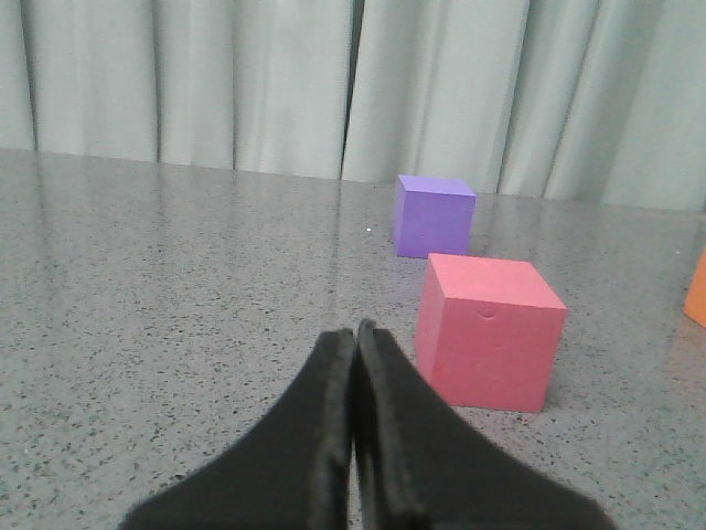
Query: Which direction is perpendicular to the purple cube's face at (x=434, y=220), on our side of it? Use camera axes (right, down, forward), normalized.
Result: (0.03, 0.38, -0.92)
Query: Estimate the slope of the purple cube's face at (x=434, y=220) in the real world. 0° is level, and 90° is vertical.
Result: 90°.
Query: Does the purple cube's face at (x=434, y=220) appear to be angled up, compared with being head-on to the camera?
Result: No.
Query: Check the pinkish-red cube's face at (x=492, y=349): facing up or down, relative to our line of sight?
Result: Down.
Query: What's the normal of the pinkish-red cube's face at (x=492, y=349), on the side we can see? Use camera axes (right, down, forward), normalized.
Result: (-0.03, 0.39, -0.92)
